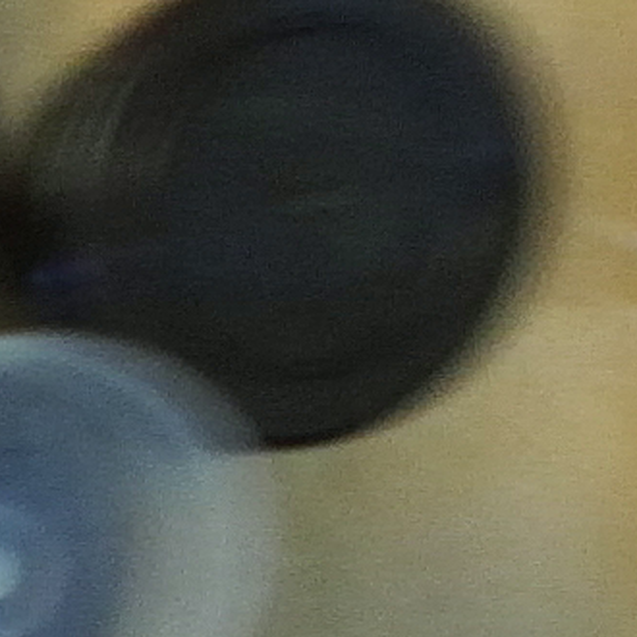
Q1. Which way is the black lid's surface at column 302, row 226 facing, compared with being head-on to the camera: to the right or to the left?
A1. right

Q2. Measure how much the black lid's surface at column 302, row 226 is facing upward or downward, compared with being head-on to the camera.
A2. up by 7°

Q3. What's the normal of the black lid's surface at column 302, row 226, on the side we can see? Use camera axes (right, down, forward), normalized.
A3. [0.43, -0.07, -0.90]

